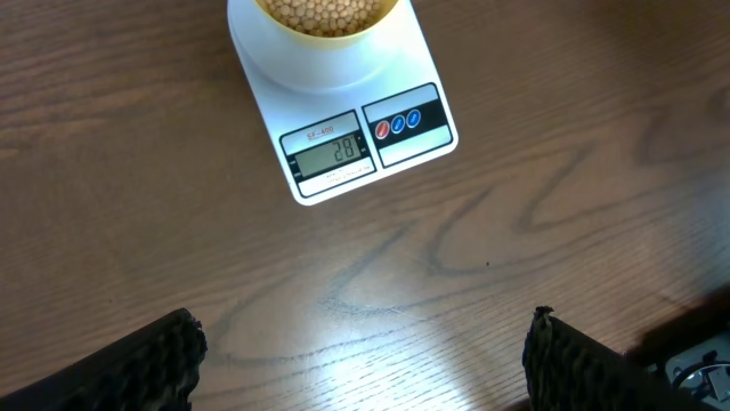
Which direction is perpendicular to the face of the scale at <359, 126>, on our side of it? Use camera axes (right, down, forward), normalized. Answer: [0.13, 0.07, -0.99]
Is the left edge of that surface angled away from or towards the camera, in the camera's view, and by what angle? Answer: towards the camera by 7 degrees
